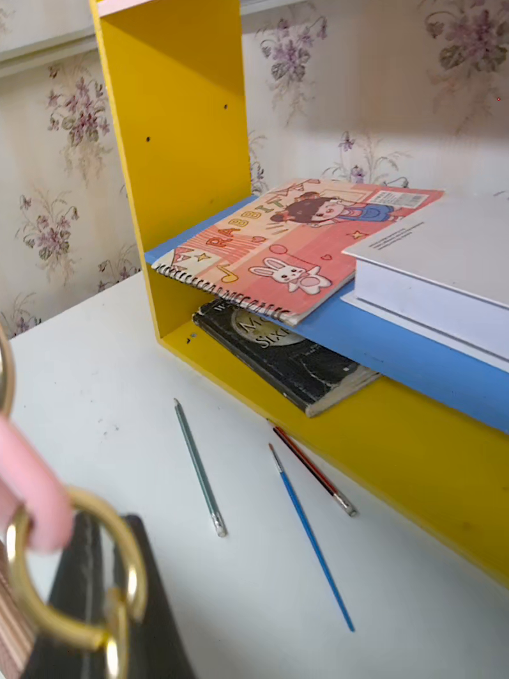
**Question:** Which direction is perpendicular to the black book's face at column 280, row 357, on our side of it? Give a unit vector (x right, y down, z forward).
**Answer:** (-0.06, -0.79, -0.61)

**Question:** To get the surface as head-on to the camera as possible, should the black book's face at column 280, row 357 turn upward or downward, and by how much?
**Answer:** Turn it down by 50 degrees

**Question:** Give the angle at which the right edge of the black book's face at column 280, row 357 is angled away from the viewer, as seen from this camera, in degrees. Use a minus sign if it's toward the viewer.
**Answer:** -2

